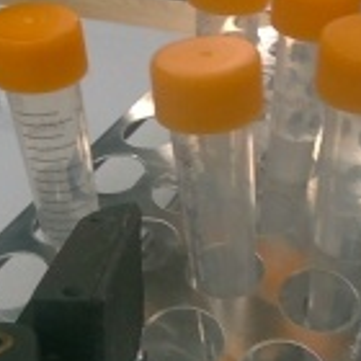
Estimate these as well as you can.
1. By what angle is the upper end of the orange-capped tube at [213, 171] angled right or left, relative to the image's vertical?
5° left
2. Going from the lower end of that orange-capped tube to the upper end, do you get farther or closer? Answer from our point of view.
Closer
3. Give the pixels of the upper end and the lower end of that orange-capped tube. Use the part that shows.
[203, 38] and [223, 297]
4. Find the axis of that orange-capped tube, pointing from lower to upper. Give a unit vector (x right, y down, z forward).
x=-0.10, y=-0.79, z=-0.60
